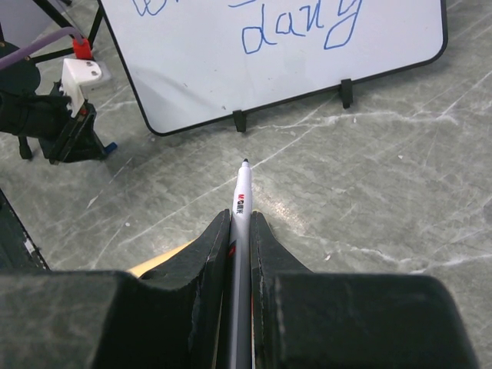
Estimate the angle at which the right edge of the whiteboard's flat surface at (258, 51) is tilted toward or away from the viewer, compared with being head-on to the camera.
Toward by 6°
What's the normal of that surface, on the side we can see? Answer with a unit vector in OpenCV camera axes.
x=-0.14, y=0.37, z=-0.92
